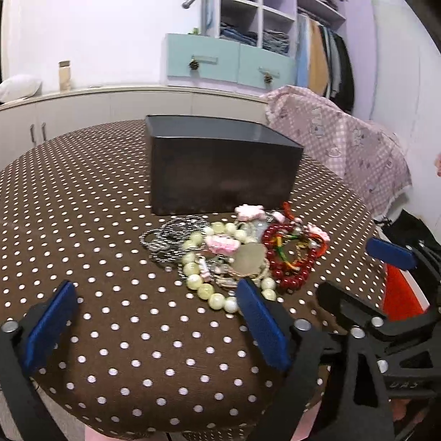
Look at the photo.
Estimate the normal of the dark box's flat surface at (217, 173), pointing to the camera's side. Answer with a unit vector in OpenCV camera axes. (0.33, 0.60, -0.72)
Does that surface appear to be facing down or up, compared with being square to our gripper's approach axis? Down.
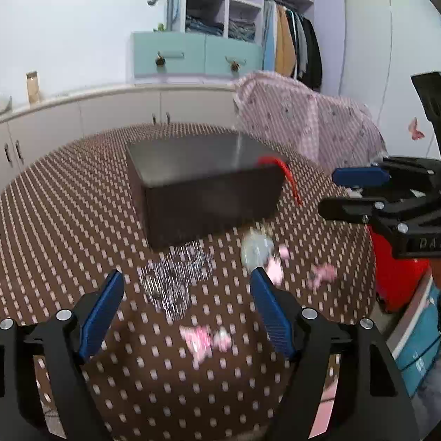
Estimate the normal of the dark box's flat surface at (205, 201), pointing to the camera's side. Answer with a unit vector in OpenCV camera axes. (0.49, 0.60, -0.63)
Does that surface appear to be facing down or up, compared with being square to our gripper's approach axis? Down.
